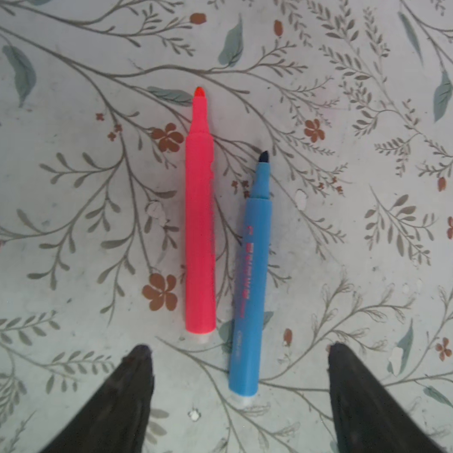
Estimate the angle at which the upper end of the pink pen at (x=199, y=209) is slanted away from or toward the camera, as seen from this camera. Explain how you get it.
Ends: upper (x=199, y=87); lower (x=199, y=335)
Axis, lower to upper (right, down, forward): [-0.01, -1.00, -0.01]
Result: away by 3 degrees
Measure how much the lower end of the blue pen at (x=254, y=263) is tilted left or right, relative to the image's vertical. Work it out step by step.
Ends: lower (x=241, y=396); upper (x=264, y=151)
Result: left by 5 degrees
